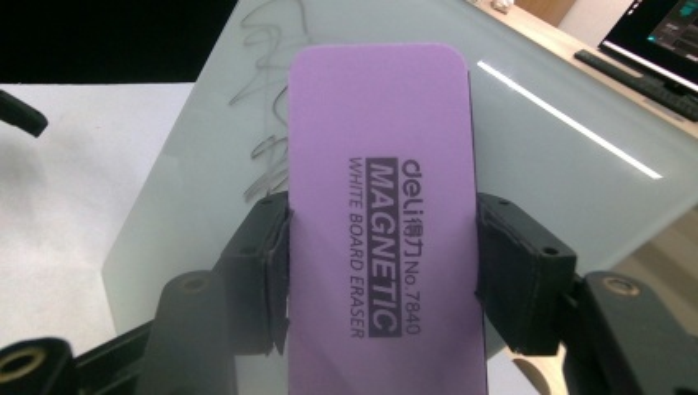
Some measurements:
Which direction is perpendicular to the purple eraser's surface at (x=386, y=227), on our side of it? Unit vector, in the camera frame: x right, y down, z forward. x=-0.06, y=-0.07, z=-1.00
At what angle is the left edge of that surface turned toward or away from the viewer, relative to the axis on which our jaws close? 4 degrees away
